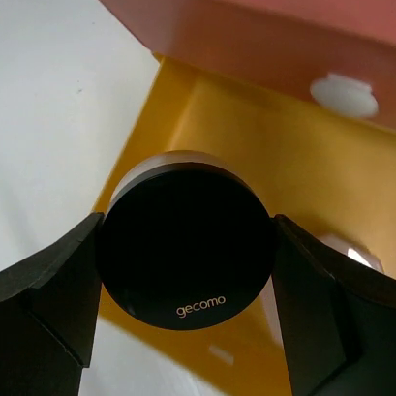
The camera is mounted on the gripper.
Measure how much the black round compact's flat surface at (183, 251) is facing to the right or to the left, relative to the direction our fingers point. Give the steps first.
Normal (right, down, forward): (0.10, 0.25, -0.96)
Fingers: (-0.01, -0.80, 0.60)
Result: 6 deg right
